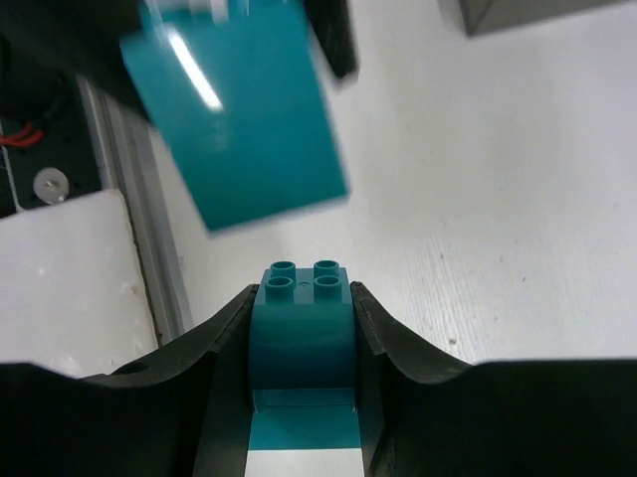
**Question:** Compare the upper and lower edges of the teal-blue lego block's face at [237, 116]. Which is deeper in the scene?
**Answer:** The lower edge

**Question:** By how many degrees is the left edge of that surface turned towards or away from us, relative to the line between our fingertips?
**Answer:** 1° towards us

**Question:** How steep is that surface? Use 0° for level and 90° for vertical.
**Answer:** 30°

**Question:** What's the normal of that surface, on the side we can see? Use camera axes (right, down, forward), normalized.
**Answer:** x=0.01, y=0.47, z=-0.88

